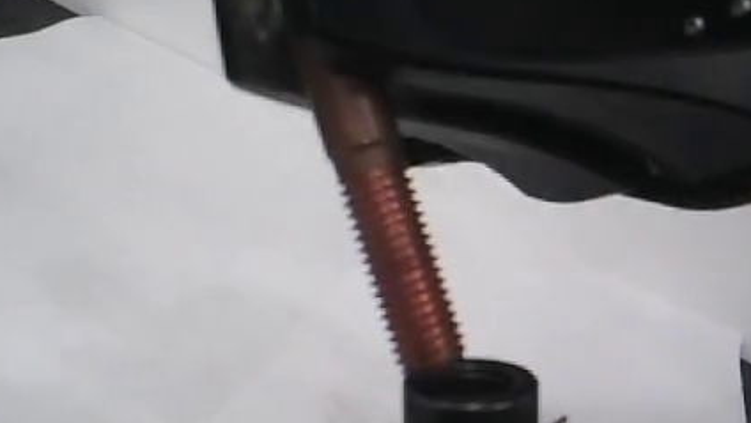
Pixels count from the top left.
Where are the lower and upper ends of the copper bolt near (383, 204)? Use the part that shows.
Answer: (439, 369) and (325, 32)
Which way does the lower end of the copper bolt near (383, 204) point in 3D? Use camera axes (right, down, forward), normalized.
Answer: (0.32, 0.95, -0.07)
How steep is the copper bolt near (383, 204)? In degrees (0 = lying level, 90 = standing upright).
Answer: 39 degrees.
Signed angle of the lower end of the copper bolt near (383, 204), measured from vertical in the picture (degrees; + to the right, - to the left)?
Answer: 19
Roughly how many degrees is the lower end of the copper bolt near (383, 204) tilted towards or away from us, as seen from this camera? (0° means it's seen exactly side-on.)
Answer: Towards by 4 degrees.
